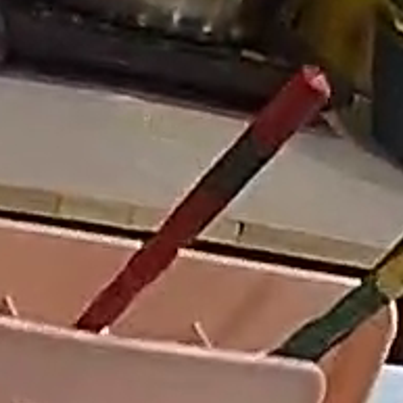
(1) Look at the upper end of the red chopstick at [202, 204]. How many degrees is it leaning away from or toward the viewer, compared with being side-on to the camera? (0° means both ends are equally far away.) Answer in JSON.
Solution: {"direction": "toward", "degrees": 30}
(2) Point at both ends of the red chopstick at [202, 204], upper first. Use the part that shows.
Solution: [322, 74] and [81, 334]
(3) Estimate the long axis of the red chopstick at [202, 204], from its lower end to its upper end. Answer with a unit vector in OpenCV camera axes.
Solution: x=0.59, y=-0.64, z=-0.49
